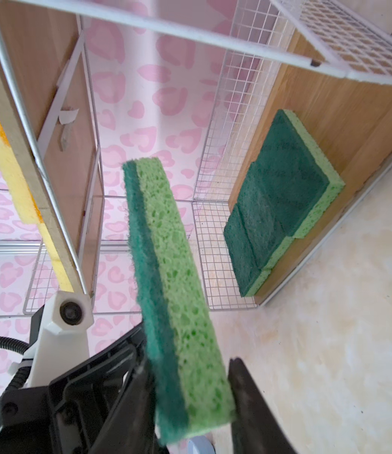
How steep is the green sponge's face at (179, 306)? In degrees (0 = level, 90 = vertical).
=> 79 degrees
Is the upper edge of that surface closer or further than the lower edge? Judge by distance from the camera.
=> further
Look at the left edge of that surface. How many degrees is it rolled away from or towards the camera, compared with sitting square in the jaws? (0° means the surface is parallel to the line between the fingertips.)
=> away by 1 degree
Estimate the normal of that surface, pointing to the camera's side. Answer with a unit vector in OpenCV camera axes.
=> (0.01, -0.60, -0.80)
